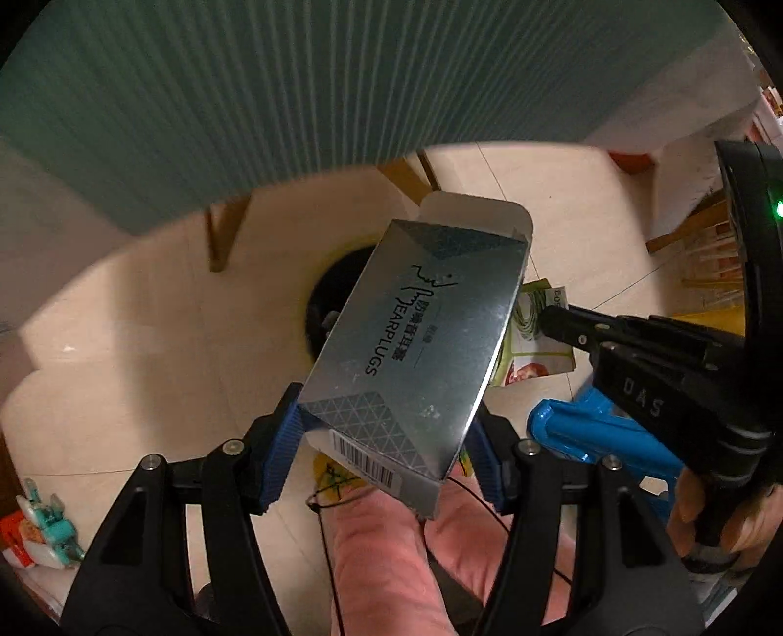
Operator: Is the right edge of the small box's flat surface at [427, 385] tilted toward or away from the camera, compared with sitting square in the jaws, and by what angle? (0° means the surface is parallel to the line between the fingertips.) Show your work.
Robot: Normal (right, down, forward): x=-0.31, y=-0.45, z=-0.84
Line between the fingertips: x=1.00, y=0.01, z=0.04
Result: 20° toward the camera
